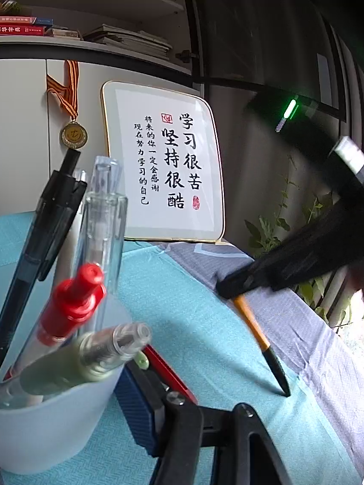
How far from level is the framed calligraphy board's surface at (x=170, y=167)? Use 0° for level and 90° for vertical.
65°
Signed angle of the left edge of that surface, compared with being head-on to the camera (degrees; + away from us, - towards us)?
-29
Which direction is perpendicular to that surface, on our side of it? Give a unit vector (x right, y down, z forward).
[0.51, 0.05, -0.86]
